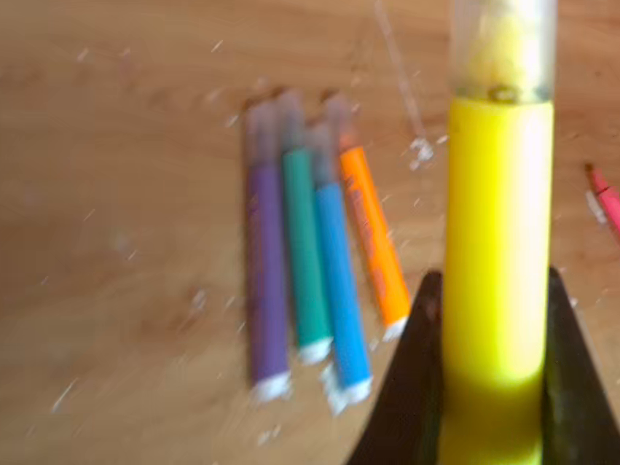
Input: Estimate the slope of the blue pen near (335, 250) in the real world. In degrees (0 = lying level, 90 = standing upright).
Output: 1°
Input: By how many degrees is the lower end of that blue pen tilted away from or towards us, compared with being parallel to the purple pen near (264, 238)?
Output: 2° away from us
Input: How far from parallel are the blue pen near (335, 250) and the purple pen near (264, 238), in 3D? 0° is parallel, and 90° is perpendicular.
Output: 2°
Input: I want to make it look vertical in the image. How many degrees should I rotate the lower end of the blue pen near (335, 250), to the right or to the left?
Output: turn it 8° to the left
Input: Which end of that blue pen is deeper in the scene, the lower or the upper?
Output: the upper end
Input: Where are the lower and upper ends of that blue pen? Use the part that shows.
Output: (357, 402) and (317, 122)
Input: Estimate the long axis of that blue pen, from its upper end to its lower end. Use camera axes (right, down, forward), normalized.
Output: (0.18, 0.95, -0.24)
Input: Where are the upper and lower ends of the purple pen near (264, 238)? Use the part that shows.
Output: (258, 103) and (272, 398)
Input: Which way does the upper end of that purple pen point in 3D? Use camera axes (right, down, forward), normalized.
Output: (-0.16, -0.95, 0.26)
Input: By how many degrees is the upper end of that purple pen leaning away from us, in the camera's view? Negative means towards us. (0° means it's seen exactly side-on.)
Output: 16
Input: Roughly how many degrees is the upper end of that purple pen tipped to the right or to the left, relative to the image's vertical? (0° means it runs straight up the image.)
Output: 3° to the left
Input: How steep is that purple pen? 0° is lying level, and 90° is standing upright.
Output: 1°
